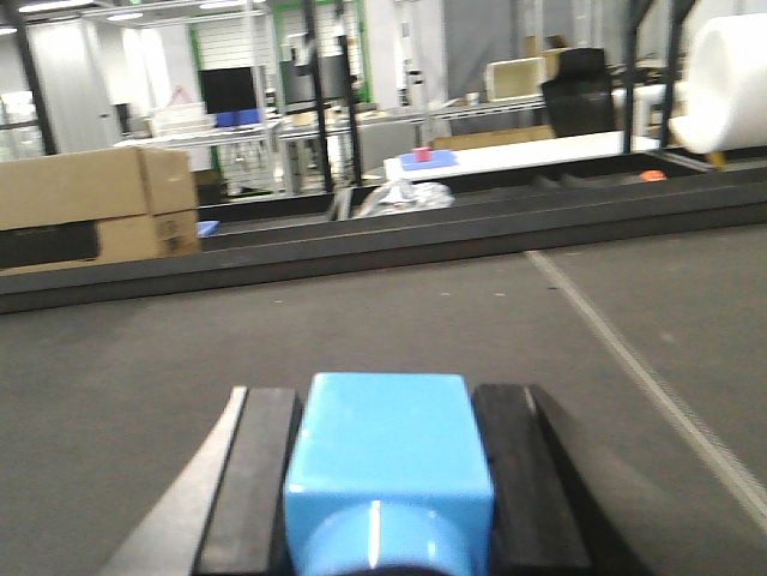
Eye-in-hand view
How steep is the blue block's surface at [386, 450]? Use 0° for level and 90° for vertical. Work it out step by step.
Normal (right, down, forward): [0.08, -0.92, -0.39]
Up: [-0.13, -0.93, -0.34]
Result: 12 deg
